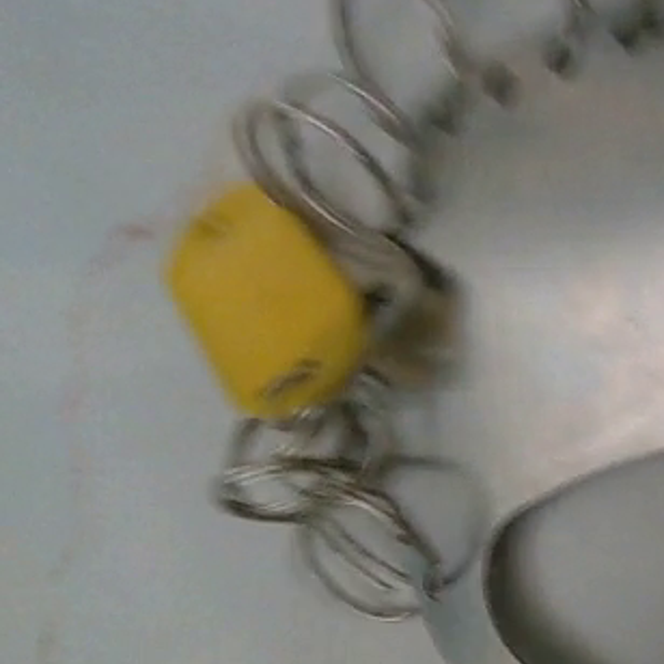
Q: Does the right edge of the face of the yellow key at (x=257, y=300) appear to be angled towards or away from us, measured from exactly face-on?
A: towards
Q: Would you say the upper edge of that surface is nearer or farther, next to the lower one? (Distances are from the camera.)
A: farther
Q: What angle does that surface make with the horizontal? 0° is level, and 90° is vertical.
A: 17°
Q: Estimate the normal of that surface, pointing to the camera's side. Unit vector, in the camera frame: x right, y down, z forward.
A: [-0.59, -0.13, -0.80]
